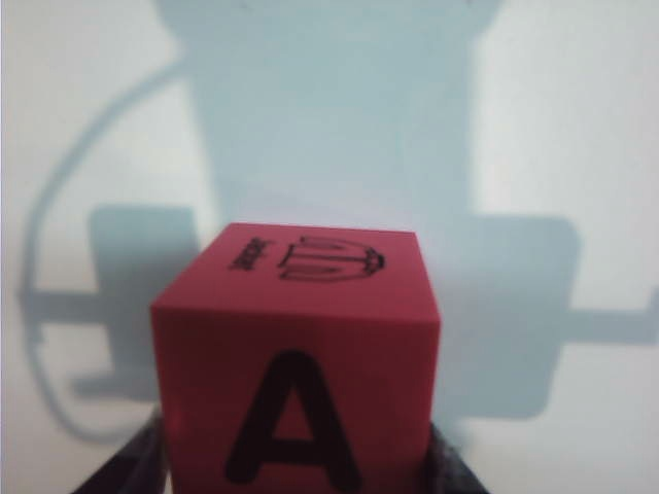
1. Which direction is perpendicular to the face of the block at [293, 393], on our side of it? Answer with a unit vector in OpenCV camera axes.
x=-0.03, y=0.33, z=-0.94
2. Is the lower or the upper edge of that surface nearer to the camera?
upper
